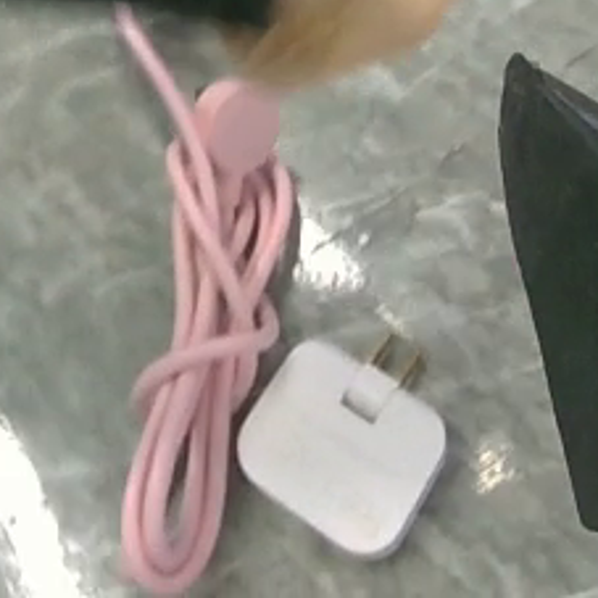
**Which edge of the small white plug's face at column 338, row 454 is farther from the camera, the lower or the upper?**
Upper.

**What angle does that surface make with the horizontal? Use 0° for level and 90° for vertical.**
2°.

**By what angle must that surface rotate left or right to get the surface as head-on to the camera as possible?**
Turn it right by 5°.

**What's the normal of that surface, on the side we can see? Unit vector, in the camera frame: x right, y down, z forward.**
[-0.12, -0.36, -0.93]

